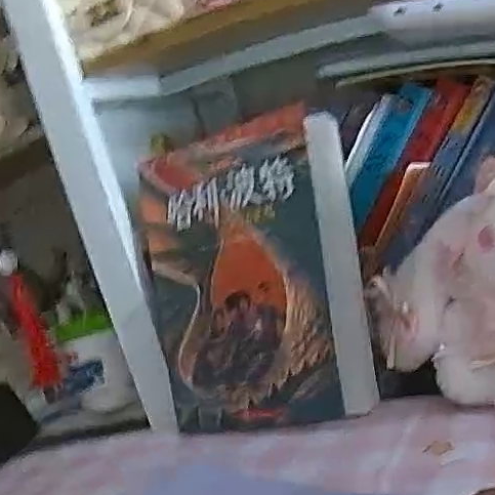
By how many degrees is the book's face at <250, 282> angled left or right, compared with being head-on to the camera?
left by 39 degrees

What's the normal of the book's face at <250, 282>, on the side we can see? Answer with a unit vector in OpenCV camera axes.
x=-0.64, y=-0.01, z=-0.77

